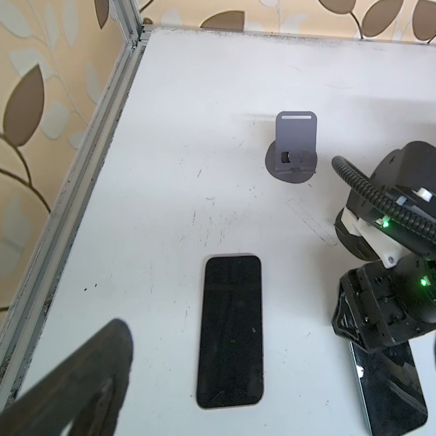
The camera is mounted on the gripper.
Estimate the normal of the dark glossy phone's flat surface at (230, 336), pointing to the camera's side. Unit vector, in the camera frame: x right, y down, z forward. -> [-0.11, -0.40, -0.91]
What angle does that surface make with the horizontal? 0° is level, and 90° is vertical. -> 1°
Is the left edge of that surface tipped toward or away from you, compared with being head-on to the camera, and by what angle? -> 5° away
